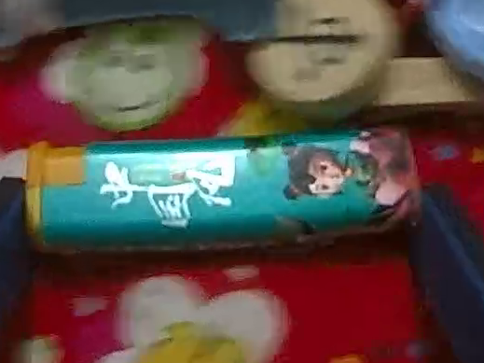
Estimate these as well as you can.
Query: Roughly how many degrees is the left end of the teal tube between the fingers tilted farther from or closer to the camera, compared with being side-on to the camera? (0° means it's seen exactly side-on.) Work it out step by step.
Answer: Ends: left (24, 206); right (416, 173)
Axis, right to left (right, down, forward): (-0.99, 0.09, -0.07)
Result: 2° closer.
